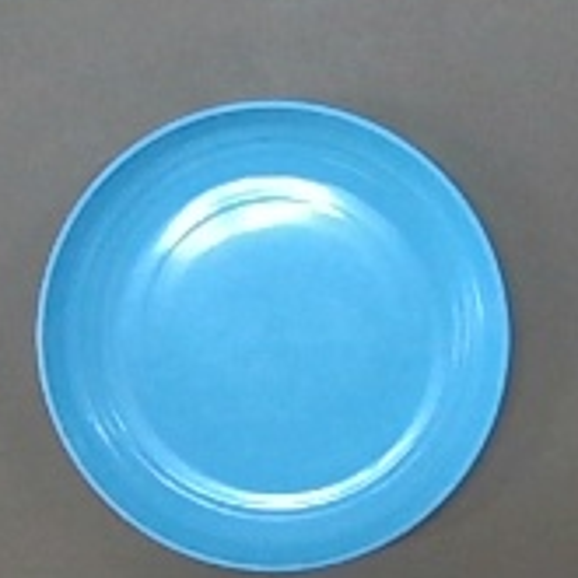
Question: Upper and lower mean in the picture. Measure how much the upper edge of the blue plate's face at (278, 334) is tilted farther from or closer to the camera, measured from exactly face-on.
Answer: 4° closer

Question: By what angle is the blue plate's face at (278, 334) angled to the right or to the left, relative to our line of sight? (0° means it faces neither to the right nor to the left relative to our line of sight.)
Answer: 3° left

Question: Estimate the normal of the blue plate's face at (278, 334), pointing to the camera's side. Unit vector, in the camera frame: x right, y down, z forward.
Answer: [-0.05, 0.04, -1.00]

